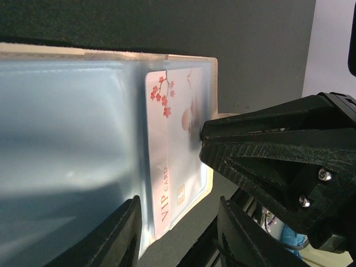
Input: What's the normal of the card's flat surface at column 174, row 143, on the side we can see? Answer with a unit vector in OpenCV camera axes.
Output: (0.83, 0.16, -0.53)
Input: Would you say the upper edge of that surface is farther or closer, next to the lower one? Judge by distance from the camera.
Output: closer
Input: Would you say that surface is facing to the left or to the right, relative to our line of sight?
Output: right
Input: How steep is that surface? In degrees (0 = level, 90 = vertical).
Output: 3°
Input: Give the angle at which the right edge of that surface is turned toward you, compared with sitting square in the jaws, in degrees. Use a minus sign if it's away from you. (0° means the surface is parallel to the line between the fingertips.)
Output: -57
